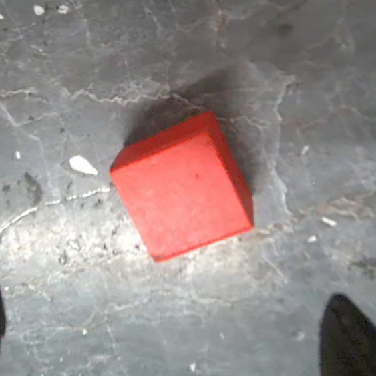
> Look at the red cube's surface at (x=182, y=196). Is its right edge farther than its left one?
Nope.
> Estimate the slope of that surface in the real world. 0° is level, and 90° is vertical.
1 degree.
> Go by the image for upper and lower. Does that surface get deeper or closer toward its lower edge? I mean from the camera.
Deeper.
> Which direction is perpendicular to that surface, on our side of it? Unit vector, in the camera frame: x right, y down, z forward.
[-0.11, 0.45, -0.88]
